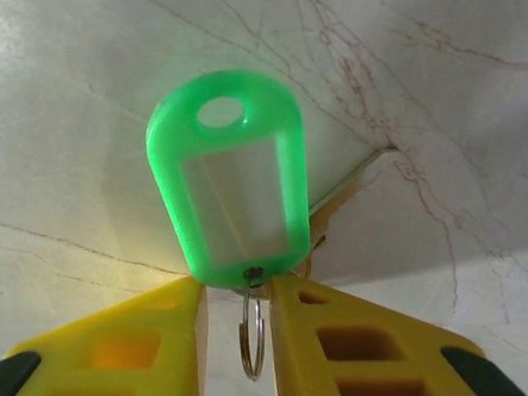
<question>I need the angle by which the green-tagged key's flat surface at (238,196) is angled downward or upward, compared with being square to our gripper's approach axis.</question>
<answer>Downward by 9°.</answer>
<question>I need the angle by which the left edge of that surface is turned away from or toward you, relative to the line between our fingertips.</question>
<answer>Toward me by 5°.</answer>
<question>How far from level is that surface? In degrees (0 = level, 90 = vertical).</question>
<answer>1°.</answer>
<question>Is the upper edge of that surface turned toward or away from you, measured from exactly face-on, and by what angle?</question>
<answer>Toward me by 44°.</answer>
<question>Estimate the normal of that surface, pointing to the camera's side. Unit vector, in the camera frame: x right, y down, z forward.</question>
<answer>[0.13, 0.69, -0.71]</answer>
